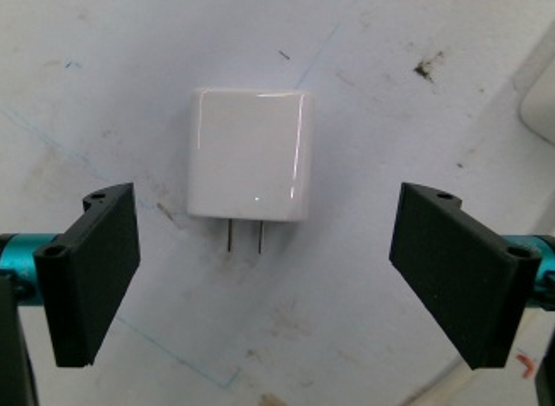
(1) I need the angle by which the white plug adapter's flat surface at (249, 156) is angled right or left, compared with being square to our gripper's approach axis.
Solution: 7° left
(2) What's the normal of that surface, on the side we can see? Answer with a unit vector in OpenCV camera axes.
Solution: [0.01, 0.03, -1.00]
